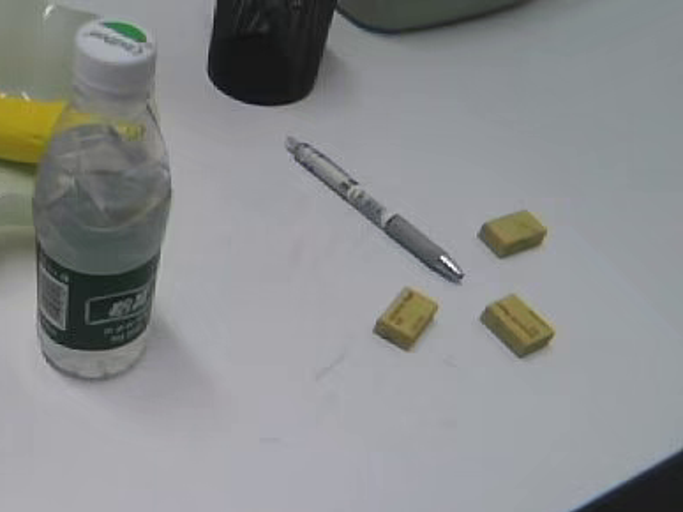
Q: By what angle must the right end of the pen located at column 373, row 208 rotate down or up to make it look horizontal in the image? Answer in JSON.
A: {"turn": "up", "degrees": 38}
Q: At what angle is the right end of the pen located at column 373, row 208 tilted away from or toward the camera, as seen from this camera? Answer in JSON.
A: {"direction": "toward", "degrees": 28}
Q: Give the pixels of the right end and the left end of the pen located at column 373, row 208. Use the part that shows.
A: column 462, row 278 and column 286, row 139
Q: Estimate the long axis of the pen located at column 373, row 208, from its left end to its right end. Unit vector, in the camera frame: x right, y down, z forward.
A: x=0.67, y=0.59, z=-0.45
